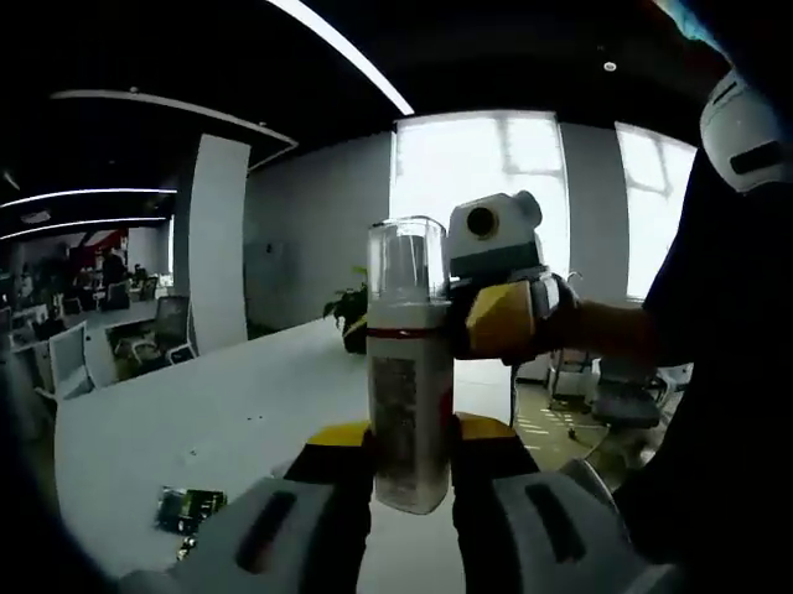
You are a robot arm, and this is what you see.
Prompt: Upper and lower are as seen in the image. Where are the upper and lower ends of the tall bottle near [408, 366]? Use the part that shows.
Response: [403, 217] and [412, 513]

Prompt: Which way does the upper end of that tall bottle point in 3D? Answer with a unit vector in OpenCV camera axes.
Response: x=-0.04, y=-1.00, z=0.05

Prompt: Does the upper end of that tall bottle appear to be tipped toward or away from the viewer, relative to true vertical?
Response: Away

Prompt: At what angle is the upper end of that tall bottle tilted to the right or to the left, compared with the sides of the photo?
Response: 2 degrees left

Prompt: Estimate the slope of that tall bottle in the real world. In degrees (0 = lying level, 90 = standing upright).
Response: 77 degrees

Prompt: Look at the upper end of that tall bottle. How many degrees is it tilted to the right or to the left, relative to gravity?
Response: 4 degrees left

